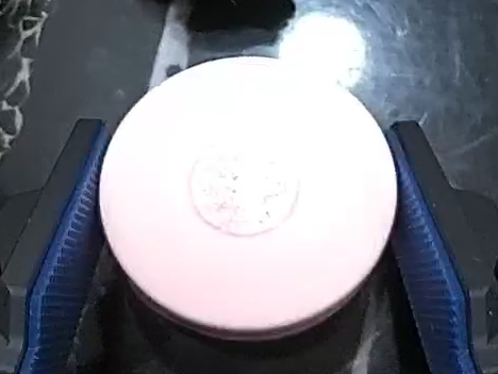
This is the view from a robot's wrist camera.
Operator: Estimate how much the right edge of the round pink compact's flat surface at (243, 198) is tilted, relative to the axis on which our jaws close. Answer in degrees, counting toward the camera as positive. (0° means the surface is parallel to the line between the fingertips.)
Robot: 3
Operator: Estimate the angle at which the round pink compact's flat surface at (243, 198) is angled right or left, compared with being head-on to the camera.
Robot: Left by 4 degrees.
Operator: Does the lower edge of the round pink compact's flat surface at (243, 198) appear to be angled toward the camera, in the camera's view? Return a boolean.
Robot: True
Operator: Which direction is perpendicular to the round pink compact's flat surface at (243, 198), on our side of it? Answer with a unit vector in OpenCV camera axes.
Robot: x=-0.05, y=-0.32, z=-0.94
